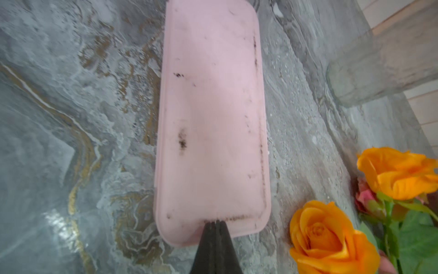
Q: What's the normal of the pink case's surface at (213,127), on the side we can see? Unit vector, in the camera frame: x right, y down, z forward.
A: [0.43, -0.20, -0.88]
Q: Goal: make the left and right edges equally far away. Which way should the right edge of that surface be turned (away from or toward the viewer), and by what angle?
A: Turn it 24 deg toward the viewer.
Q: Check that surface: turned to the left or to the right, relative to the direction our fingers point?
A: Right.
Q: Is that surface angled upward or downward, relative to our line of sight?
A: Up.
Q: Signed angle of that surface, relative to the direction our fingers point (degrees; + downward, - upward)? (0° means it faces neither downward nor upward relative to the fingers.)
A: -39
